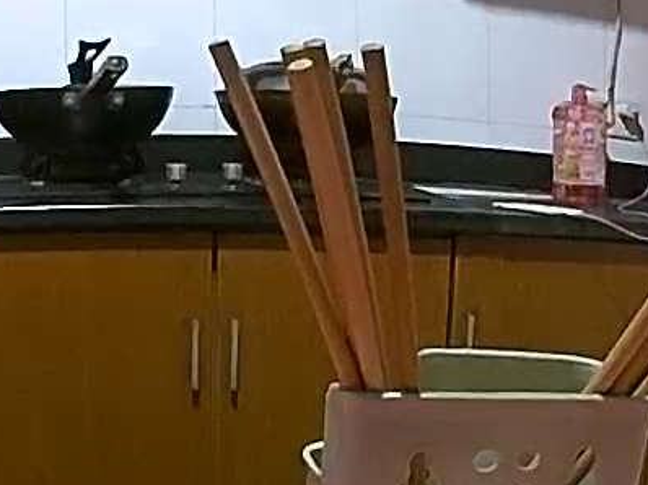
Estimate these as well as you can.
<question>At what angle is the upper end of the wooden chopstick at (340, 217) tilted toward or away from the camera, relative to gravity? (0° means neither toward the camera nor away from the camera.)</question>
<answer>24° toward the camera</answer>
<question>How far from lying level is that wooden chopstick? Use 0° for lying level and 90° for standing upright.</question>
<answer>63°</answer>
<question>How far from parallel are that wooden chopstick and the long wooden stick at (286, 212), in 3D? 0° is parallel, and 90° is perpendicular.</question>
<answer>13°</answer>
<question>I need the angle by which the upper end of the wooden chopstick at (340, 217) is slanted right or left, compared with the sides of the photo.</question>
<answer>12° left</answer>
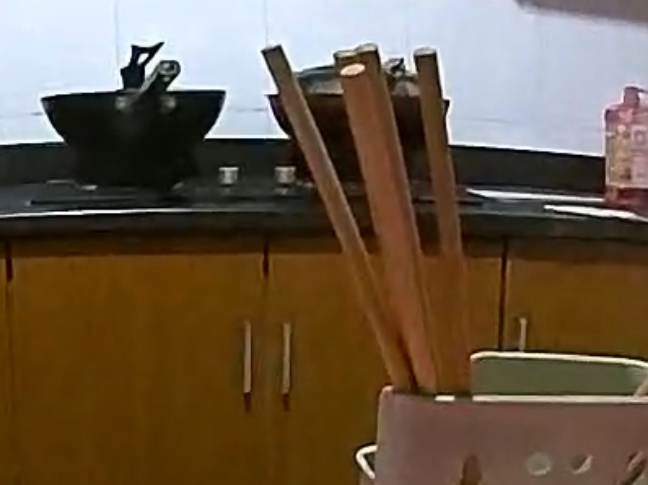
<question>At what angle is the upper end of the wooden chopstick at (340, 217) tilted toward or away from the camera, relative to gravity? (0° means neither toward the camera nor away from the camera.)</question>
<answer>11° toward the camera</answer>
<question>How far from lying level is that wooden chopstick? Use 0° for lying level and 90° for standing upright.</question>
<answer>66°</answer>
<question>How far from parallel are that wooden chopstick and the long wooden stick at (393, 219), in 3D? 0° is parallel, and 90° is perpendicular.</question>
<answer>16°</answer>
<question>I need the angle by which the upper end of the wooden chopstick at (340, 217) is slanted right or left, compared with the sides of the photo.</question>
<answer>21° left</answer>
